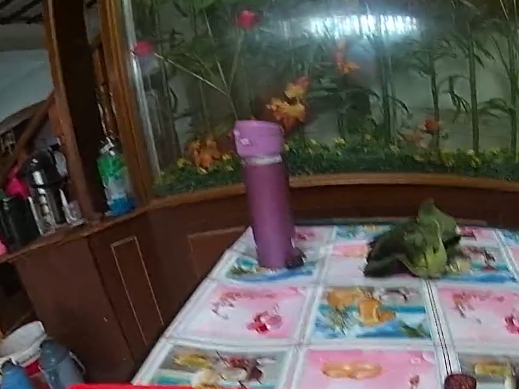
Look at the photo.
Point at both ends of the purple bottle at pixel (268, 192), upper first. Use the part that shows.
(257, 116) and (279, 269)
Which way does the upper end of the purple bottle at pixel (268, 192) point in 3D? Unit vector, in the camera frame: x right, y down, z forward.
(-0.15, -0.97, -0.21)
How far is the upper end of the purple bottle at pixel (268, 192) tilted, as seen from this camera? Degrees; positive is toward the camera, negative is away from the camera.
12
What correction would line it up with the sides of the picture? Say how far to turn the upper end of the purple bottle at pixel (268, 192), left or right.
turn it 8 deg right
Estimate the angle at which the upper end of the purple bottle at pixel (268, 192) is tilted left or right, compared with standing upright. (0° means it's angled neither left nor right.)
2 deg left
